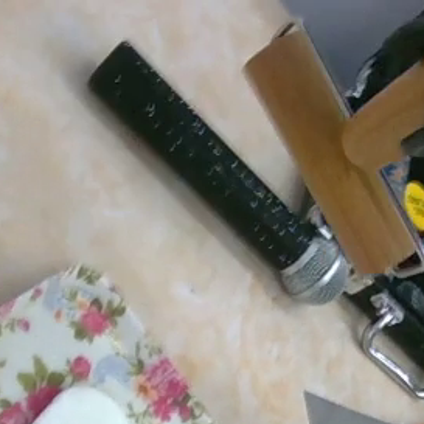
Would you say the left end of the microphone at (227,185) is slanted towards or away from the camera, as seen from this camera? towards
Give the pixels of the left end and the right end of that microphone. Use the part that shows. (101,62) and (339,295)
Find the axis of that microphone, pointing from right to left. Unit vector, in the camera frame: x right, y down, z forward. x=-0.72, y=-0.67, z=-0.18
